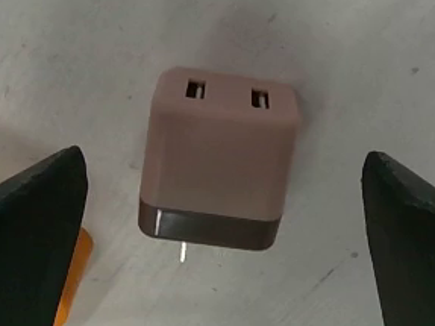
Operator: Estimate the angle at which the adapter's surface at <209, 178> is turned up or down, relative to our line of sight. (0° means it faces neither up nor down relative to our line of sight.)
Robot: 32 degrees down
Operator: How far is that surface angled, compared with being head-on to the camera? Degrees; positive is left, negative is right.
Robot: 4
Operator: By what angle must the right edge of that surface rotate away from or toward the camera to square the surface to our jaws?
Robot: 0 degrees
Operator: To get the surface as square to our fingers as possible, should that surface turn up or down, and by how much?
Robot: turn it 26 degrees down
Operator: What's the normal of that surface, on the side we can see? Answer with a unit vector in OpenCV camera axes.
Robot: (-0.05, 0.51, -0.86)
